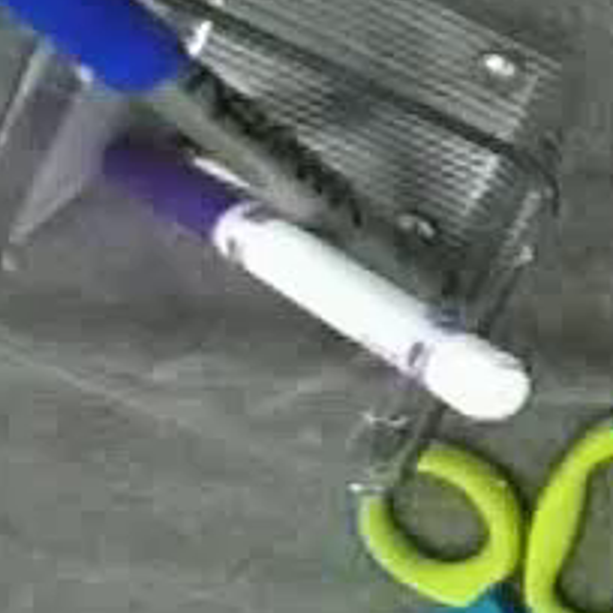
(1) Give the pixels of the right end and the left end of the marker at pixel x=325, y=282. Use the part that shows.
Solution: x=521, y=407 and x=112, y=146
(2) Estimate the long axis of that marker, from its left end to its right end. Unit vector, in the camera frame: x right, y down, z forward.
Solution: [0.52, 0.39, -0.76]
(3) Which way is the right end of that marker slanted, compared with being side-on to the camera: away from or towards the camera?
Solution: towards the camera
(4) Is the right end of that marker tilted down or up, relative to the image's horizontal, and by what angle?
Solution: 33° down
